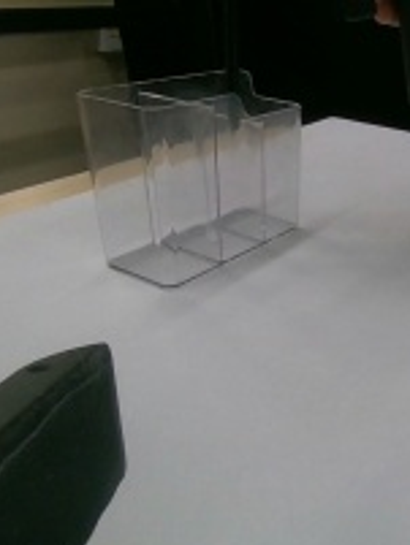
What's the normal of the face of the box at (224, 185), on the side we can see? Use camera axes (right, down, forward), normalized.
[0.70, 0.29, -0.65]
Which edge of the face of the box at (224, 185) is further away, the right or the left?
Right.
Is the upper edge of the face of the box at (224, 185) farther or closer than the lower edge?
Closer.
